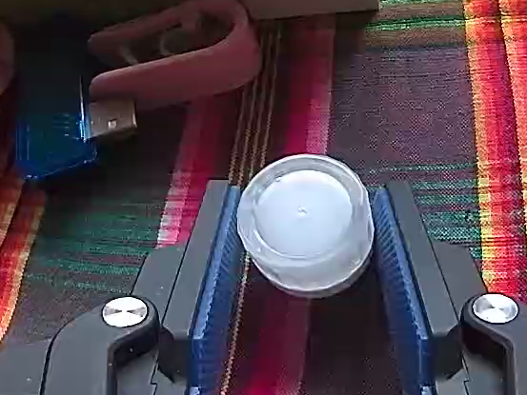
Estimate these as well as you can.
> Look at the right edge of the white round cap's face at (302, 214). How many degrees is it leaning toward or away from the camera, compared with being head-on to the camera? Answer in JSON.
{"direction": "toward", "degrees": 7}
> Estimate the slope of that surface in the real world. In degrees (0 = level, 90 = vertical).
8°
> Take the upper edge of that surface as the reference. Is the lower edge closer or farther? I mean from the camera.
closer
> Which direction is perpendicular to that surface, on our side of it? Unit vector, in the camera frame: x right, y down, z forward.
x=-0.17, y=-0.31, z=-0.93
